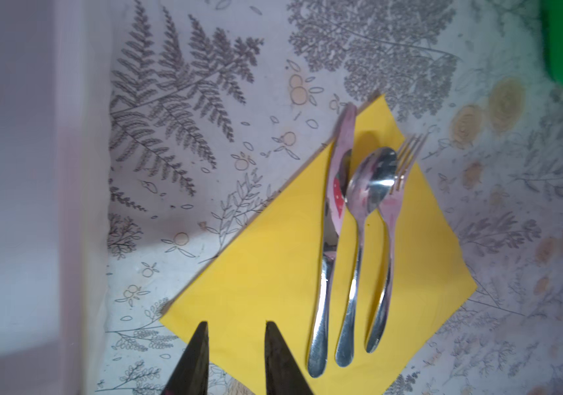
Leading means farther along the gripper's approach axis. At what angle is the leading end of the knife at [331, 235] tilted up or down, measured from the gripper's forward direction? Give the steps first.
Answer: Ends: upper [347, 103]; lower [313, 377]
Axis, lower to upper (right, down, forward): x=0.08, y=-0.99, z=-0.14
Fingers: x=-0.18, y=-0.41, z=0.89
Result: 74 degrees up
